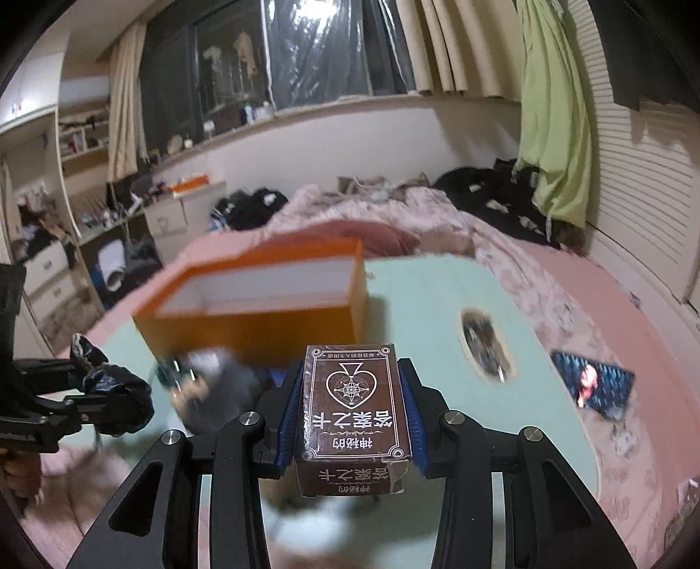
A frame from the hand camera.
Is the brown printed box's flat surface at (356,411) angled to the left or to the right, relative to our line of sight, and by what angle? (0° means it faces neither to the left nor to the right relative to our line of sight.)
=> 0°
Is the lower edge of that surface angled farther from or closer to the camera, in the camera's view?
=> closer to the camera
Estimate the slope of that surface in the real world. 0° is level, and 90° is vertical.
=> 9°
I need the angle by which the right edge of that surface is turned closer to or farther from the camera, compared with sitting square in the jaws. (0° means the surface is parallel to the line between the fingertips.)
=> 1° closer to the camera
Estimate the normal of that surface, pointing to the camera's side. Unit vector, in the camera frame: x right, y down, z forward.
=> x=-0.02, y=-0.83, z=-0.55
